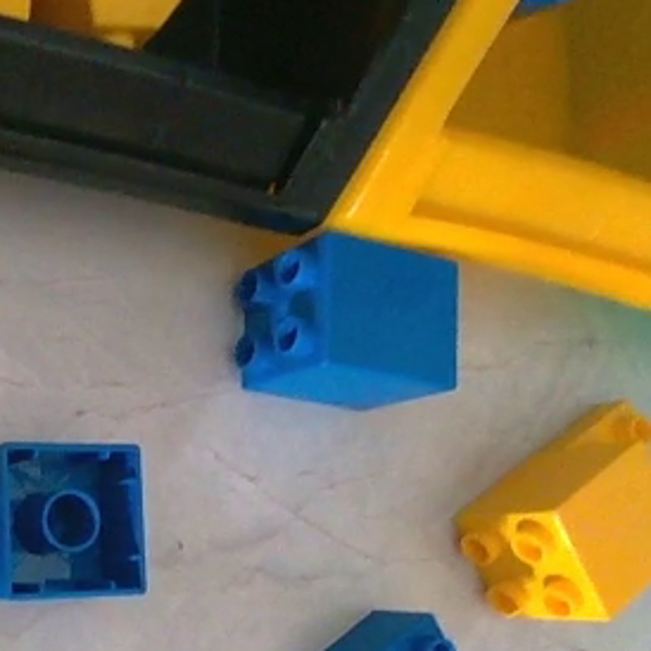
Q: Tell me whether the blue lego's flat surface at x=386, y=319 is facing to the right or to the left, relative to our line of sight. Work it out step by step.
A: Normal (right, down, forward): [0.62, -0.22, -0.75]
Result: To the right.
